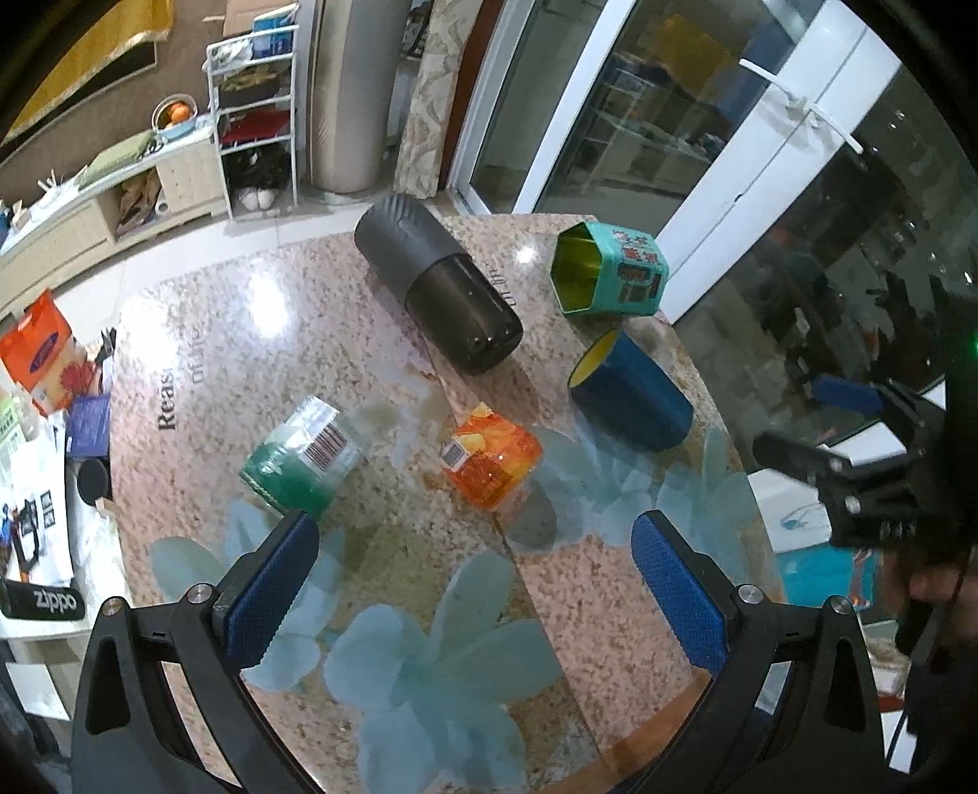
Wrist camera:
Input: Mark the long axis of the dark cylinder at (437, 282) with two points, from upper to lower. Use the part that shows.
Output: (371, 207) and (502, 359)
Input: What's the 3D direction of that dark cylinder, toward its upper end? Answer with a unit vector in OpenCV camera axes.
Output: x=-0.63, y=-0.78, z=0.06
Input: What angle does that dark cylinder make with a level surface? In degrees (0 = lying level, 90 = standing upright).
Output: 6 deg
